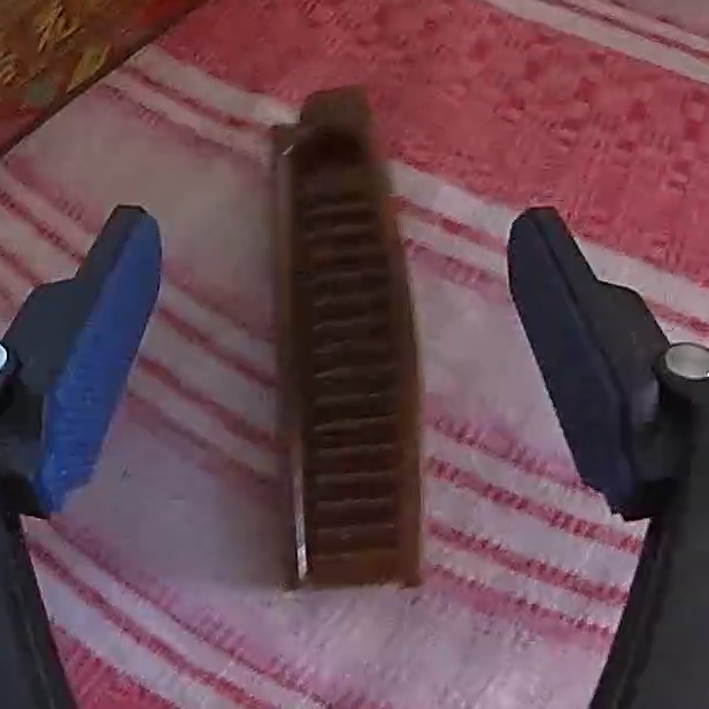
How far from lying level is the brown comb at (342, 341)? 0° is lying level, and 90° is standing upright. 9 deg
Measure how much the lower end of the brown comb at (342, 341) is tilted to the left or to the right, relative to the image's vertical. 5 deg to the right
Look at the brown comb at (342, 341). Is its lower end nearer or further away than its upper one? nearer
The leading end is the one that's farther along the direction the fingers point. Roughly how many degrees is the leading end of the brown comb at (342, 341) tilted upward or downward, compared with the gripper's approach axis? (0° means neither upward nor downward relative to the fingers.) 42 deg upward
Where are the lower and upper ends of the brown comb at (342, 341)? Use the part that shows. (365, 587) and (320, 90)
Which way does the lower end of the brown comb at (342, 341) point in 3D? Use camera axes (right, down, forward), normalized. [0.09, 0.99, -0.12]
